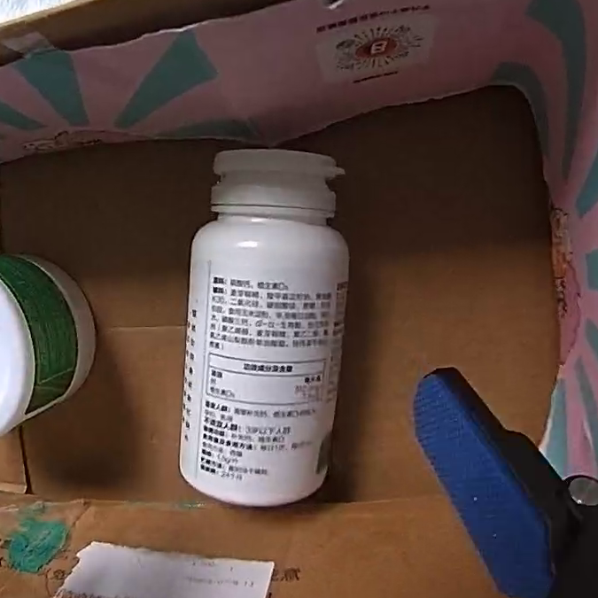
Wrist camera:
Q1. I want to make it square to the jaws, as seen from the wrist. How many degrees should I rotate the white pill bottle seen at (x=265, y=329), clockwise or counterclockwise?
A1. Turn it CCW by 3 degrees

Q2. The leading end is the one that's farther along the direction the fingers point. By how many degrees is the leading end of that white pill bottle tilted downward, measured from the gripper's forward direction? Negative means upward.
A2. -71

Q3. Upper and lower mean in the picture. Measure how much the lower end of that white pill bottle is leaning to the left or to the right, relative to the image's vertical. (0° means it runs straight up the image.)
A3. Left by 3 degrees

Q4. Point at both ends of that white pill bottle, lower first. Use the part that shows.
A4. (x=252, y=507) and (x=271, y=149)

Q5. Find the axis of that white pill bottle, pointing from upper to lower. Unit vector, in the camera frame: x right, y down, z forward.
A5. (-0.04, 1.00, 0.06)

